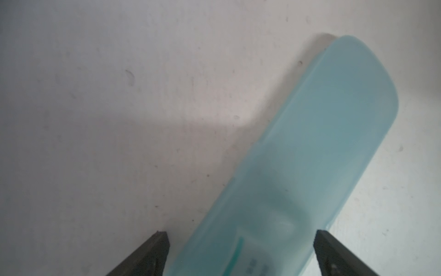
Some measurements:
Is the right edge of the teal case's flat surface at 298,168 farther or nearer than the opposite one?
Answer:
Farther
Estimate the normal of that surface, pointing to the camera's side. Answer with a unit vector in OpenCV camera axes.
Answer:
x=0.15, y=-0.02, z=-0.99
